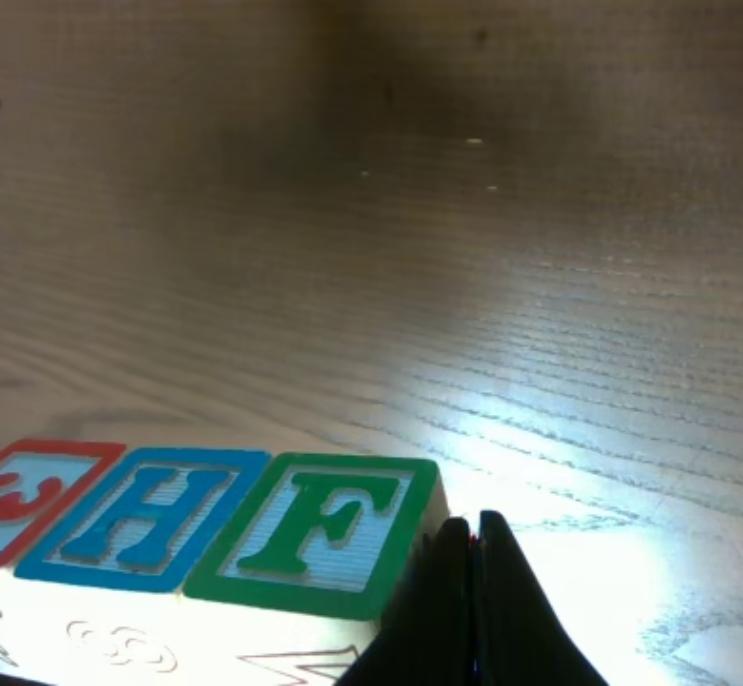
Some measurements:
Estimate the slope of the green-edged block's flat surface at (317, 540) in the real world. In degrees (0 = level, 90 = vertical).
69°
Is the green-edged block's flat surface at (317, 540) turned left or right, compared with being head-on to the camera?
left
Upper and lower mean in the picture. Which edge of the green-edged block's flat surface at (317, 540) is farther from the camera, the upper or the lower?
the upper edge
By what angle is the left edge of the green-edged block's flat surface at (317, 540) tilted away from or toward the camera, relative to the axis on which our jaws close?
away from the camera by 6°
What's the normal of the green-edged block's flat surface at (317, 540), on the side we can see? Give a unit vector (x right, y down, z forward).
x=-0.17, y=-0.86, z=-0.49
